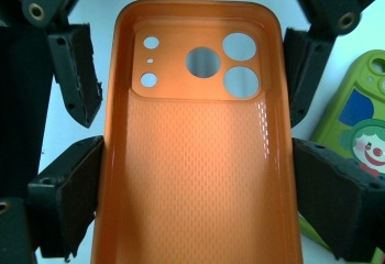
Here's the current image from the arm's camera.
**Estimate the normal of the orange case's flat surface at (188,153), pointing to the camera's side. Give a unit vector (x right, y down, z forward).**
x=0.07, y=-0.23, z=-0.97

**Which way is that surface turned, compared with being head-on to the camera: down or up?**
up

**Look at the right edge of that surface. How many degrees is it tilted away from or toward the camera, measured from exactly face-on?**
3° away from the camera

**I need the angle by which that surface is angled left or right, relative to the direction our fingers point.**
1° left

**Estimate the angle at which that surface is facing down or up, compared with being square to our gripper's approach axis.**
31° up

